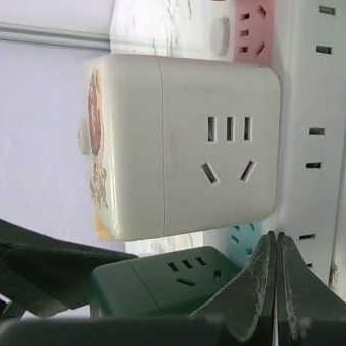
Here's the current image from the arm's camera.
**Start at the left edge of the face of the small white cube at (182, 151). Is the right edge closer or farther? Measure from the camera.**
farther

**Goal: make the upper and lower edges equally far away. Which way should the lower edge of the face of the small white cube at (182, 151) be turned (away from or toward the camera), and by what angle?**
turn it 8° toward the camera

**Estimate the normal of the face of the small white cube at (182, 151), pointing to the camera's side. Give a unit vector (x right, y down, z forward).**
[0.32, 0.17, -0.93]

